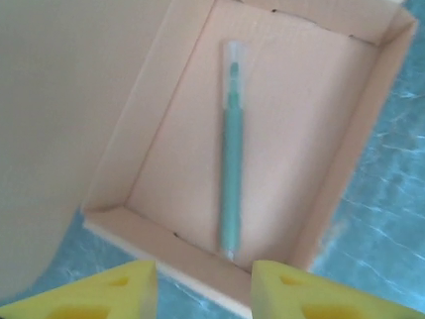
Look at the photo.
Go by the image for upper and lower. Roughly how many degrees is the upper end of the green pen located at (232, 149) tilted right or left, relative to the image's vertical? 2 deg right
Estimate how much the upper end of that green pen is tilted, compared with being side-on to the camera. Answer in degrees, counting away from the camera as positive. 5
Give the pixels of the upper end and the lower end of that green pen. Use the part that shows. (236, 41) and (229, 259)
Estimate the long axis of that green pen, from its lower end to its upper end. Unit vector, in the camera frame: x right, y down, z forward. [0.04, -1.00, 0.06]
